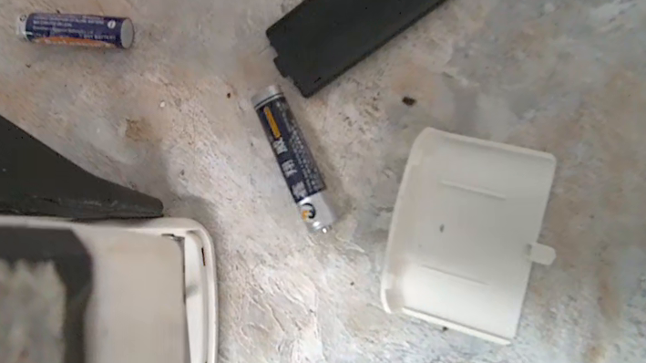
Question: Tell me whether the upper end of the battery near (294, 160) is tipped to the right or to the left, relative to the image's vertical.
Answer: To the left

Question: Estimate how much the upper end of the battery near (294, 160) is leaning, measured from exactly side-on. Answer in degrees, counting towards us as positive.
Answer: -7

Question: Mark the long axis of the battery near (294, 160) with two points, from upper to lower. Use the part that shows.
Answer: (265, 89) and (324, 232)

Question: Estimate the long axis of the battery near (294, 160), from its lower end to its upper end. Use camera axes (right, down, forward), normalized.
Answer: x=-0.40, y=-0.91, z=0.07

